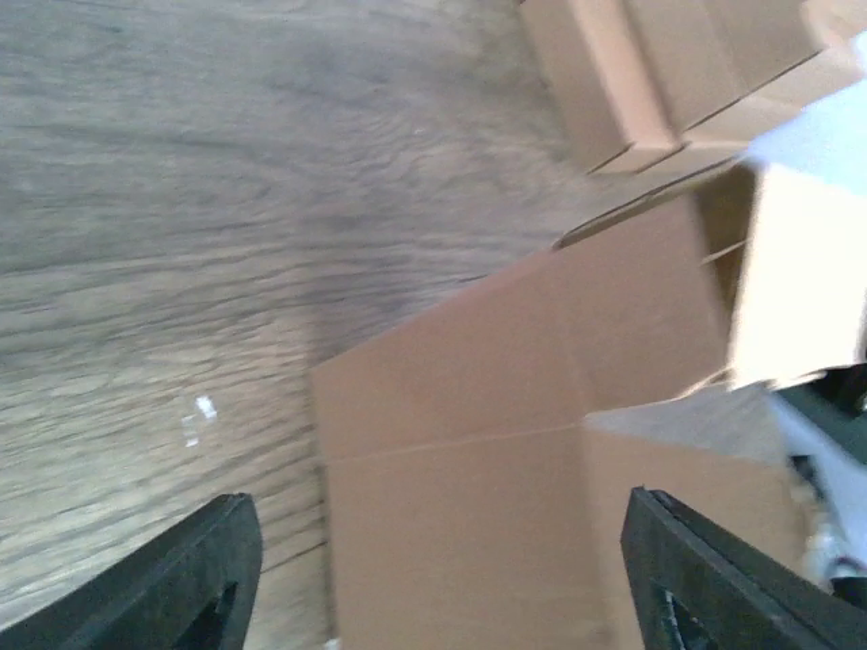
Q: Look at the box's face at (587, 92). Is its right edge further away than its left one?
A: No.
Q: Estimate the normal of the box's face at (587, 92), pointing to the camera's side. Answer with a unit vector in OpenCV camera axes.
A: [-0.71, 0.25, -0.66]
